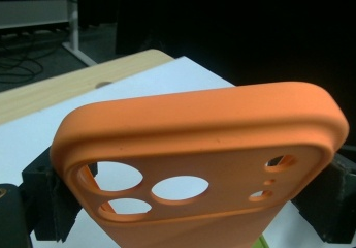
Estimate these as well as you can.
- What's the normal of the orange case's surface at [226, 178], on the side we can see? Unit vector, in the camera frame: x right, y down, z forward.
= (0.10, 0.71, -0.70)
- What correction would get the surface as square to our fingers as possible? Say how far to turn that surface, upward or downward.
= turn it up by 28 degrees
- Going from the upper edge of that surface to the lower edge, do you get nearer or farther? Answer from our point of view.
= farther
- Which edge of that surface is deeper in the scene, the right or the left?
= right
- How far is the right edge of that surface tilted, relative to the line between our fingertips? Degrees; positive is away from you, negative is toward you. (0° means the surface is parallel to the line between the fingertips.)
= 3
